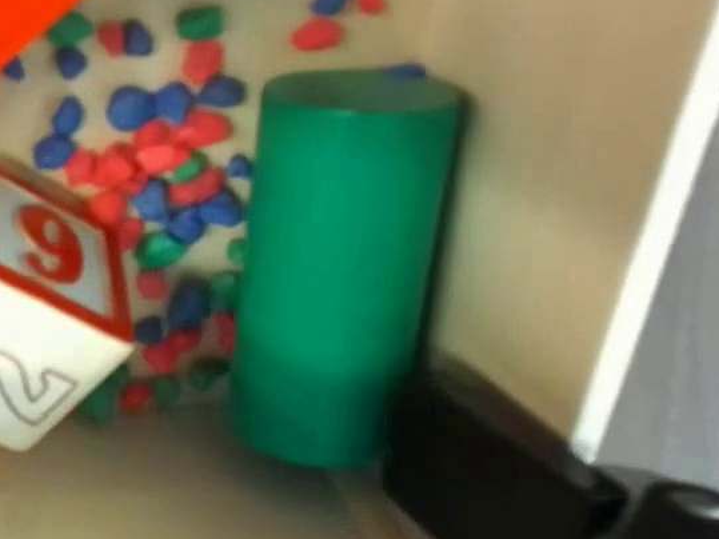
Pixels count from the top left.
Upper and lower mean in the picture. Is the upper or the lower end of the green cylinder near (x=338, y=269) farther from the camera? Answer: the lower end
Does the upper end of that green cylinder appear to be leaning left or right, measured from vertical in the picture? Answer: right
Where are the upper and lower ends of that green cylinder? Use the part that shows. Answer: (x=368, y=65) and (x=308, y=467)
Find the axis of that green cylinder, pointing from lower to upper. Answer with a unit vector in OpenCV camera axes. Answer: [0.13, -0.92, -0.38]
